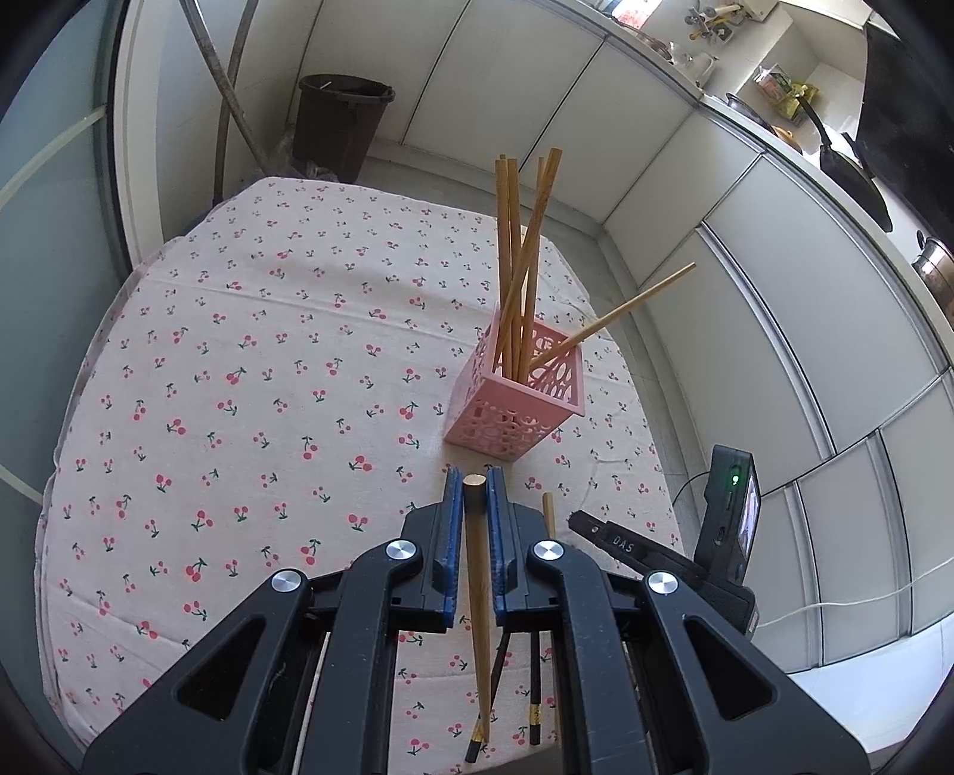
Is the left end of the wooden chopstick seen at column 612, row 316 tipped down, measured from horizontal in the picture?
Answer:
yes
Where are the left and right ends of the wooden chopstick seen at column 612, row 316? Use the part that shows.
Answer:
column 528, row 368 and column 695, row 264
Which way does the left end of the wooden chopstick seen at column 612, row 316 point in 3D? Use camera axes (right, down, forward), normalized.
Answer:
(-0.80, 0.50, 0.32)
